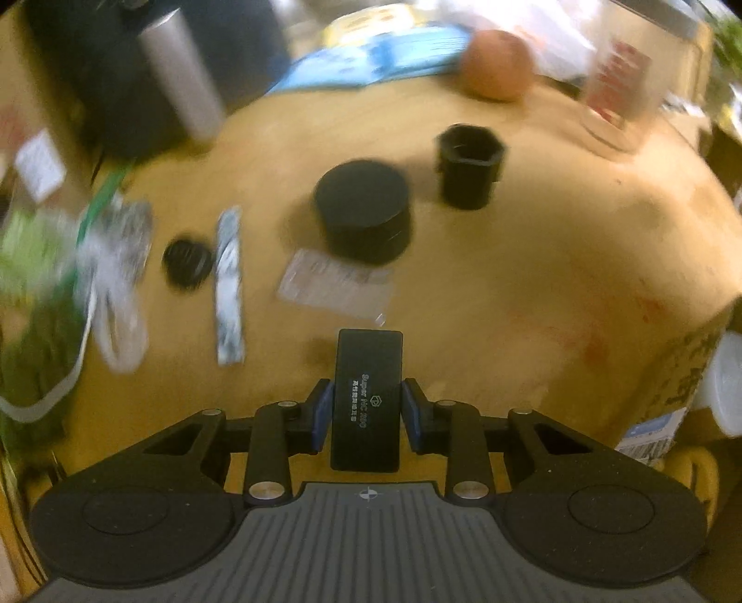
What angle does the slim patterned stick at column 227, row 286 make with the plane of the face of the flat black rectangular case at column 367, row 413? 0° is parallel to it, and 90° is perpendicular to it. 3°
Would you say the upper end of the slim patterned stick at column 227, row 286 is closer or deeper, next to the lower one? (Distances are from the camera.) deeper
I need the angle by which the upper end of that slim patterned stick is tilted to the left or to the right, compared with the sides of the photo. 1° to the left
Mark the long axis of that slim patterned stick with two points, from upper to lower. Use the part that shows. column 228, row 207 and column 230, row 364
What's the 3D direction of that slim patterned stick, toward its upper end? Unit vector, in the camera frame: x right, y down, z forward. [-0.22, -0.87, 0.44]
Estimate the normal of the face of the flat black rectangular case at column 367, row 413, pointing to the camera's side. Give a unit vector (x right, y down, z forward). [-0.06, -0.39, -0.92]
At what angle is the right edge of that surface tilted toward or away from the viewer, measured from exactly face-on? 4° toward the viewer
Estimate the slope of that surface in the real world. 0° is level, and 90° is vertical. 4°
